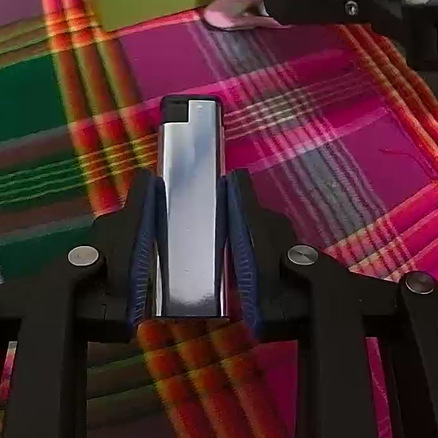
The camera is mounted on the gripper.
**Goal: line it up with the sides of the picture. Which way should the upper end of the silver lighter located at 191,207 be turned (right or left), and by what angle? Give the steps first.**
Ends: upper 189,95; lower 192,318
Result: Turn it 1° right

